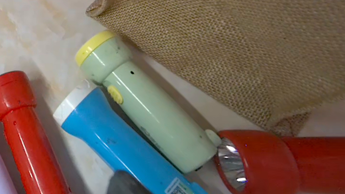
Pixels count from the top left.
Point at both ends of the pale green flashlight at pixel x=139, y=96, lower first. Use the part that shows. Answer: x=202, y=164 and x=88, y=40
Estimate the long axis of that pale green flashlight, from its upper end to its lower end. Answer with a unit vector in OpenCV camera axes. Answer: (0.66, 0.75, 0.01)
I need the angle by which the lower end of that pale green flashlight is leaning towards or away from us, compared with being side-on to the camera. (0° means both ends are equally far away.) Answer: Towards us by 2 degrees
